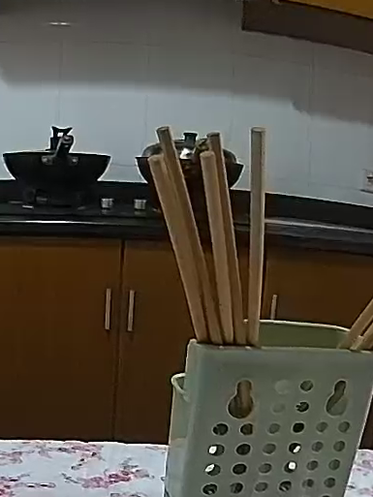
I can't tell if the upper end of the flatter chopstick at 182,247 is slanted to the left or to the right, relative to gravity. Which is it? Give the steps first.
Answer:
Ends: upper 155,154; lower 206,342
Axis, lower to upper (right, down, forward): (-0.21, -0.83, -0.52)
Up: (0.08, -0.99, -0.09)
Result: To the left.
